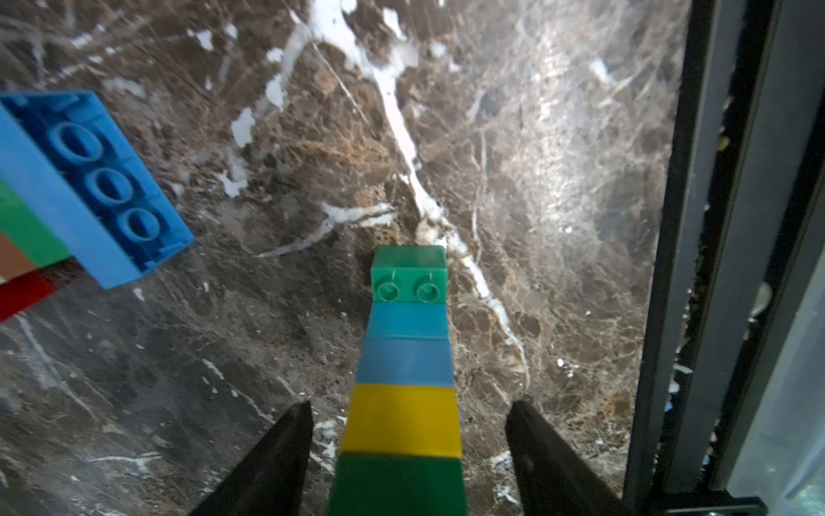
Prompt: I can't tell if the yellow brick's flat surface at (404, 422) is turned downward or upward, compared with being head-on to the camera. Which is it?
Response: upward

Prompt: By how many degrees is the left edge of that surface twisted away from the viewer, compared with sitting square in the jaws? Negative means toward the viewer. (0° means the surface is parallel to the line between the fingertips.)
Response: 1

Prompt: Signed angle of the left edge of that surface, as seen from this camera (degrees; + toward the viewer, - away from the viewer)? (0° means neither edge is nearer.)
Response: -1

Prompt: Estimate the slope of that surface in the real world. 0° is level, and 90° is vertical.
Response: 84°

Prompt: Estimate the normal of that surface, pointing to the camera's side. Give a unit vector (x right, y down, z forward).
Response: (0.00, -0.81, -0.58)

